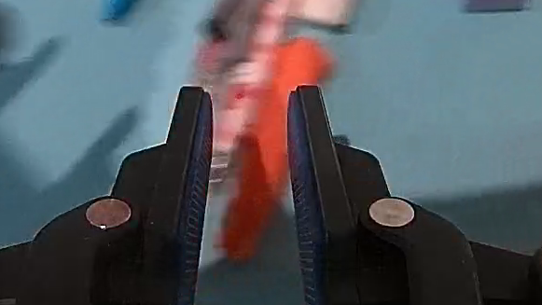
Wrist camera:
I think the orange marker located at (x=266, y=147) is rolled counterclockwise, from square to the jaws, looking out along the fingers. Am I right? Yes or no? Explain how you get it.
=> Ends: upper (x=297, y=34); lower (x=234, y=259)
Axis, lower to upper (right, down, forward): [0.26, -0.96, 0.08]
Fingers: [-0.03, -0.57, 0.82]
Result: No.
